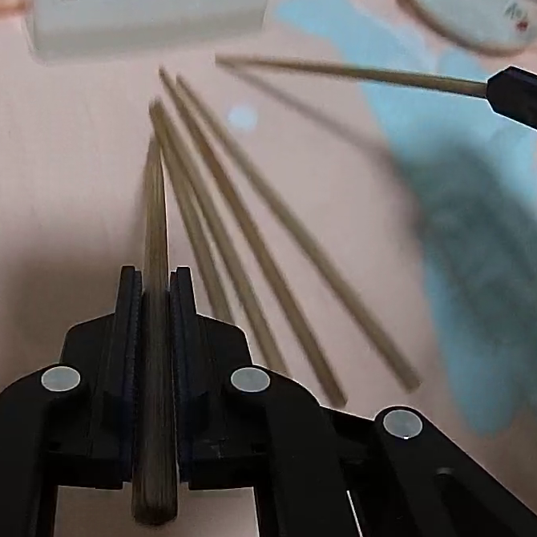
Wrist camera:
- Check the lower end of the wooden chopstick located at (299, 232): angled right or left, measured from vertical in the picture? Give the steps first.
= Ends: lower (415, 389); upper (176, 78)
Result: right
